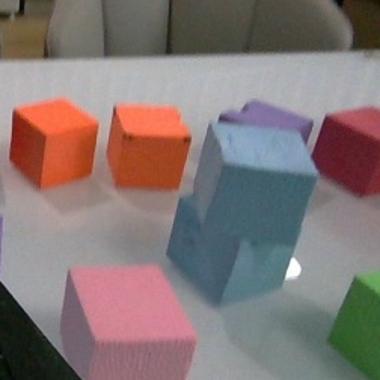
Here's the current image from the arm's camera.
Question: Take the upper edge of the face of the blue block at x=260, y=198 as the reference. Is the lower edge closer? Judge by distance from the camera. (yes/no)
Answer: No

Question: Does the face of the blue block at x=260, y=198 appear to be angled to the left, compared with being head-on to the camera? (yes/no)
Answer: No

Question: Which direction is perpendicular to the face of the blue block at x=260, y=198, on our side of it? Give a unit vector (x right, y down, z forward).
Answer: [0.11, 0.50, -0.86]

